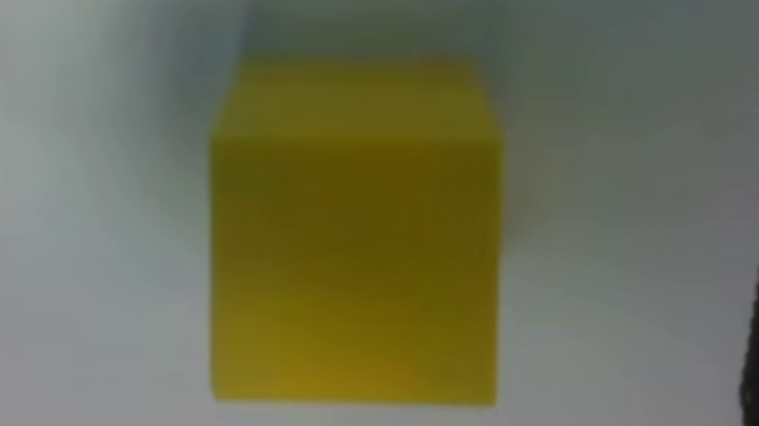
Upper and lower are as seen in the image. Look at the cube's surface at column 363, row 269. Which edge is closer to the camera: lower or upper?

The upper edge.

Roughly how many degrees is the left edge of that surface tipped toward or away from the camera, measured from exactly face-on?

Toward the camera by 2 degrees.

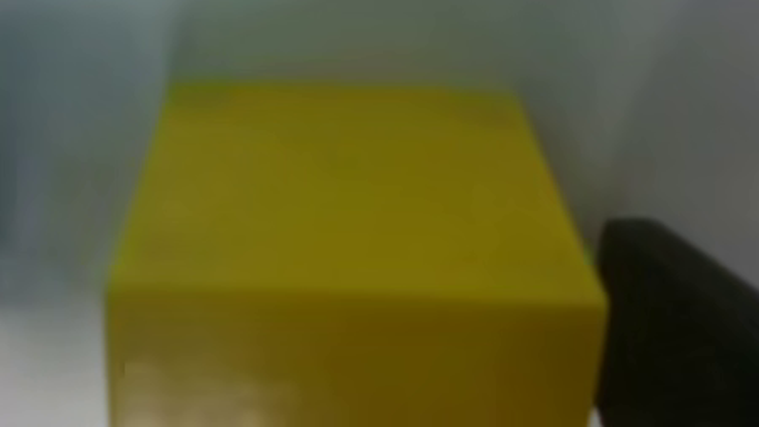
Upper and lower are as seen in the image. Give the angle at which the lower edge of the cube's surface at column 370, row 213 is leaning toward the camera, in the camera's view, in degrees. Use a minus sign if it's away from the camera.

58

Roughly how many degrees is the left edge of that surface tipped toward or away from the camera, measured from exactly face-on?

Toward the camera by 7 degrees.

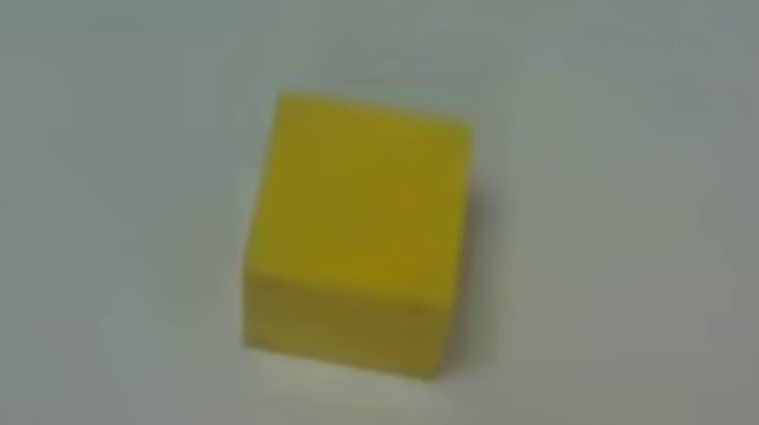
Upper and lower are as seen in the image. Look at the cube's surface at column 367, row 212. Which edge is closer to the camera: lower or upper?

The lower edge.

